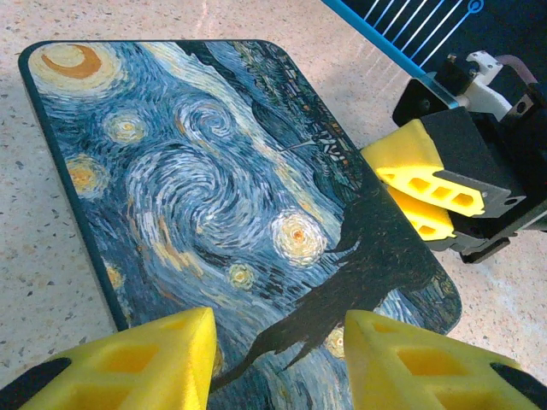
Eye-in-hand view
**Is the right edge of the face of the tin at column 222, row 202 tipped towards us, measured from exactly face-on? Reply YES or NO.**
NO

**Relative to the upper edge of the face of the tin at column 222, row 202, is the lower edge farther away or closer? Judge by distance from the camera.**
closer

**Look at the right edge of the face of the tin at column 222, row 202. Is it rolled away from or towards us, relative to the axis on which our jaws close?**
away from us

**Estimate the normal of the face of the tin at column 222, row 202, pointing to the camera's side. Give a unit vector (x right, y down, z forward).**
x=0.36, y=-0.49, z=-0.79

